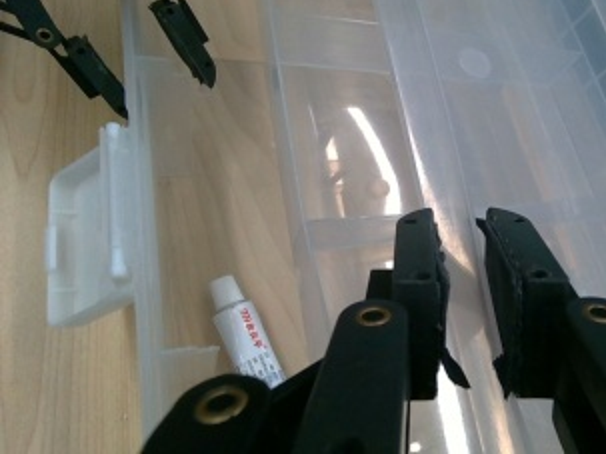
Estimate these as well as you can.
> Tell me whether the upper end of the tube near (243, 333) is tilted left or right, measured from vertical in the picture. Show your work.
Ends: upper (216, 278); lower (270, 388)
Result: Left
